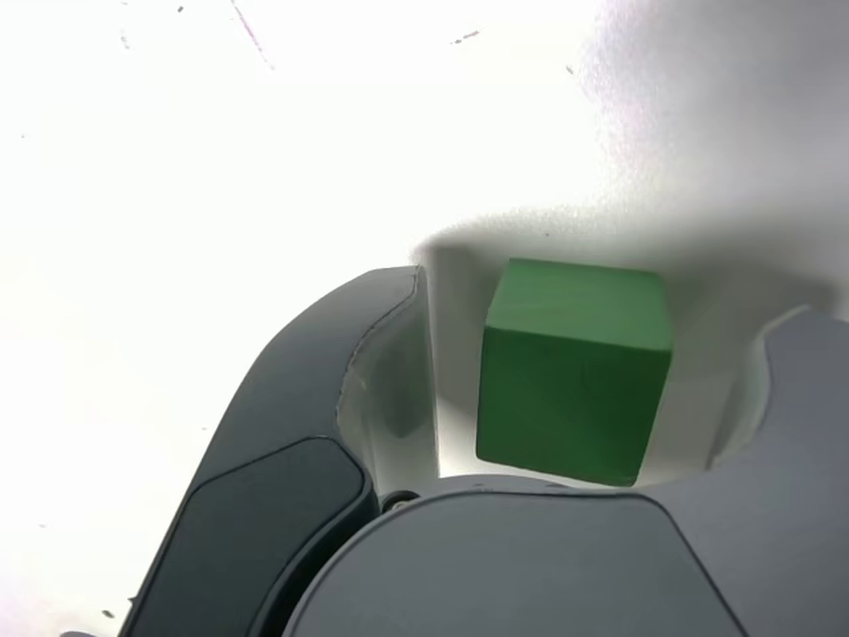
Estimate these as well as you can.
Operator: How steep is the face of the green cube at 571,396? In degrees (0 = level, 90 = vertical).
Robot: 7°.
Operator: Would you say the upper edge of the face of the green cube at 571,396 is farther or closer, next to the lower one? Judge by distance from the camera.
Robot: Closer.
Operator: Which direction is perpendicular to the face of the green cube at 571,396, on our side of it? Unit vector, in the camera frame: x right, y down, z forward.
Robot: x=-0.24, y=0.38, z=-0.89
